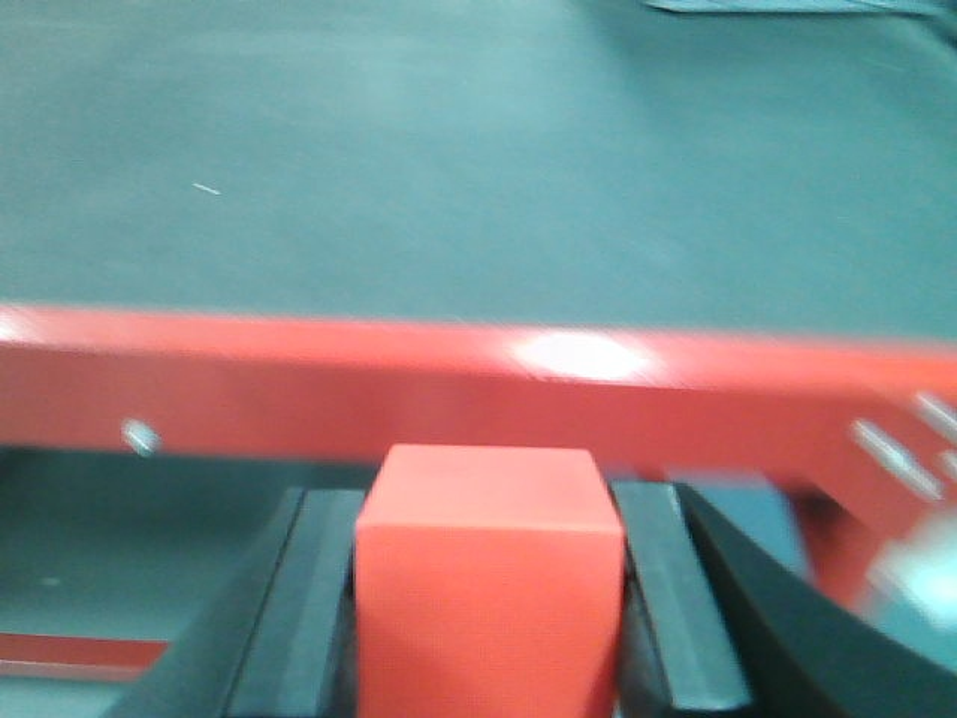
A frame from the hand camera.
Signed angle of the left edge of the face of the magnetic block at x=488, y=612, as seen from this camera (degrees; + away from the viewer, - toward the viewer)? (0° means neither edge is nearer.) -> 0
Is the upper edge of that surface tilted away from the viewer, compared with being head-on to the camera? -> no
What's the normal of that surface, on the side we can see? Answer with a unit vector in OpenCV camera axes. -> x=-0.02, y=0.27, z=-0.96
